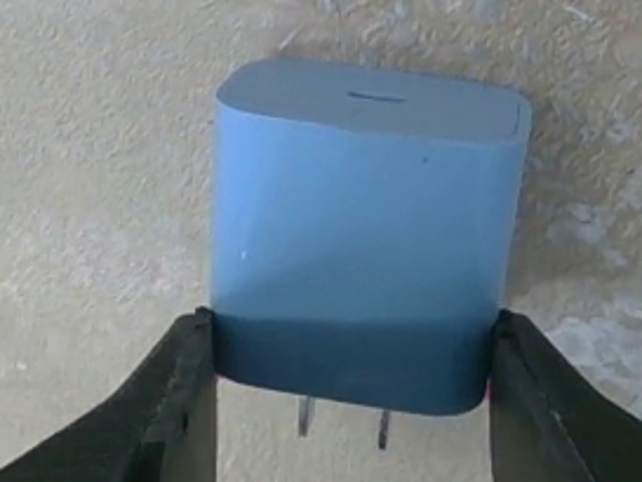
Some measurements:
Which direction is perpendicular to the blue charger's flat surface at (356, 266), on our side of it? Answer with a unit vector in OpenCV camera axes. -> x=-0.16, y=0.38, z=-0.91
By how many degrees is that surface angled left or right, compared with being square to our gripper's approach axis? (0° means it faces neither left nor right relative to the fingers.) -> 7° left.
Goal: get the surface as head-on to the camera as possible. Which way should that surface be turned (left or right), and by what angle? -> Turn it 8° right.
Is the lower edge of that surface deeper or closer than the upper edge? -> Deeper.
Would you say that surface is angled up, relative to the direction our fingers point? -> Yes.
